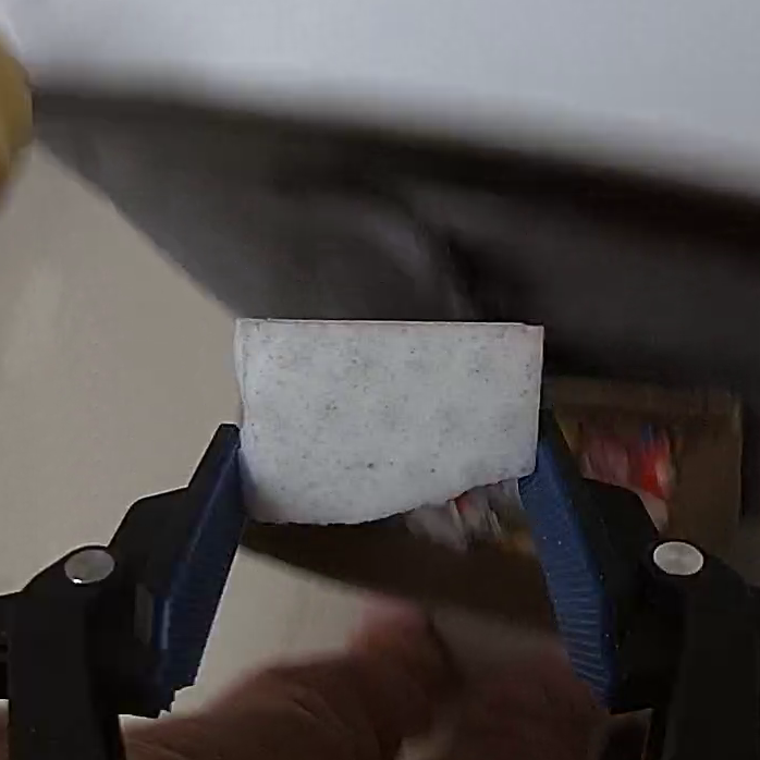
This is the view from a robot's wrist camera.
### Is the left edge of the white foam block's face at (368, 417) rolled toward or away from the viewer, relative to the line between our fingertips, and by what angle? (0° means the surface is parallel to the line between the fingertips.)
away from the viewer by 2 deg

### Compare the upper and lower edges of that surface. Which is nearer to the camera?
the upper edge

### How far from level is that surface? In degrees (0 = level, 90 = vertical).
27 deg

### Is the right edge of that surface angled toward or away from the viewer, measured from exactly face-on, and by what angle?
toward the viewer by 3 deg

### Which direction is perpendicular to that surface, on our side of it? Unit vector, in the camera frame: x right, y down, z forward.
x=-0.04, y=0.23, z=-0.97

